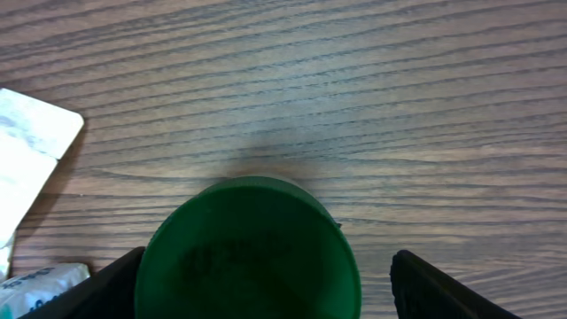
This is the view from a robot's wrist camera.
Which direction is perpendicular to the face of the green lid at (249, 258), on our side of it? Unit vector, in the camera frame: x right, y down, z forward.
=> x=0.04, y=-0.05, z=-1.00
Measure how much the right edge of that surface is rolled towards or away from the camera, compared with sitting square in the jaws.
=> away by 2 degrees
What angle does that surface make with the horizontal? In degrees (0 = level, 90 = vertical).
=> 2 degrees
